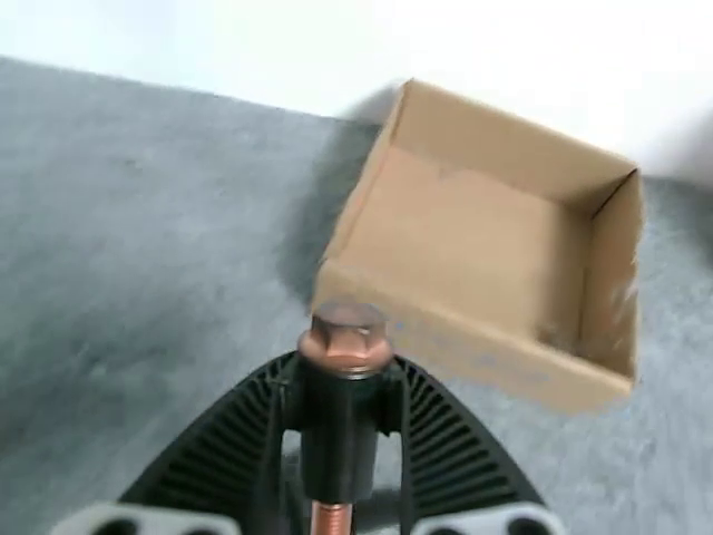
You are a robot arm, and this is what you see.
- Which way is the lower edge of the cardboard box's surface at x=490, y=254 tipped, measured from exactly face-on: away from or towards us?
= Towards.
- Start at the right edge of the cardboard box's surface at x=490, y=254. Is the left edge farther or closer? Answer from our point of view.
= Closer.
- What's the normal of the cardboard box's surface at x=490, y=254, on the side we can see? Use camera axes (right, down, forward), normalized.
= x=0.17, y=-0.54, z=-0.83
